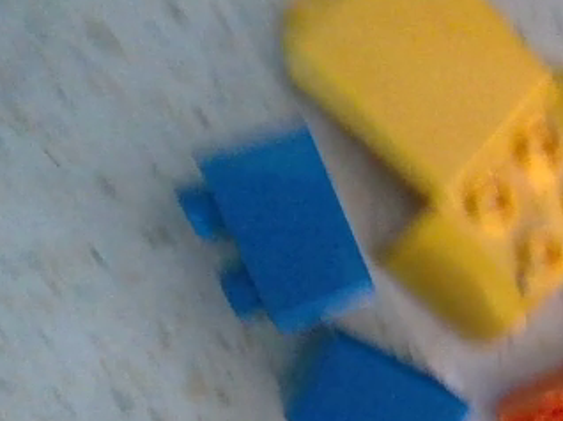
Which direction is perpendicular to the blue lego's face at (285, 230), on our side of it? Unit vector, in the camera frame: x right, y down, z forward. x=0.01, y=-0.05, z=-1.00
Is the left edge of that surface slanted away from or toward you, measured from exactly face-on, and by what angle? toward by 1°
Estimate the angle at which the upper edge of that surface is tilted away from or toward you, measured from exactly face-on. away by 1°
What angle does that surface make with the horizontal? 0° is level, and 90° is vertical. 1°
